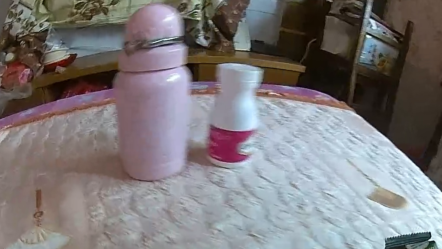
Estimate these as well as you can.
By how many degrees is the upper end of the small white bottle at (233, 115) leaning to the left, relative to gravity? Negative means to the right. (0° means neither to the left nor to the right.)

-3

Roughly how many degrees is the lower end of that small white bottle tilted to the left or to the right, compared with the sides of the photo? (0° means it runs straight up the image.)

To the left by 11 deg

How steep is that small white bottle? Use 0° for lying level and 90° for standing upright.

80 deg

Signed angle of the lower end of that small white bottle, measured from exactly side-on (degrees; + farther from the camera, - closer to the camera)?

12

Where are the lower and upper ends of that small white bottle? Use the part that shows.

(223, 167) and (243, 64)

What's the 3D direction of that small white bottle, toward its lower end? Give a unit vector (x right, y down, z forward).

[-0.15, 0.96, 0.24]

